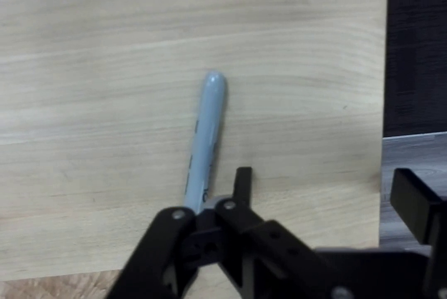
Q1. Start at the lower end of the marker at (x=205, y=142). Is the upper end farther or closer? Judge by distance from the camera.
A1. Closer

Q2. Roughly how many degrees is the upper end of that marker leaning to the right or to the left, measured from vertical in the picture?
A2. To the right by 10°

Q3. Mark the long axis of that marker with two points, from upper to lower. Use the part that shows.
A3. (x=216, y=71) and (x=193, y=213)

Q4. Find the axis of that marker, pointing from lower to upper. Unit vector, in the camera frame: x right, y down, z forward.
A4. (0.17, -0.94, -0.30)

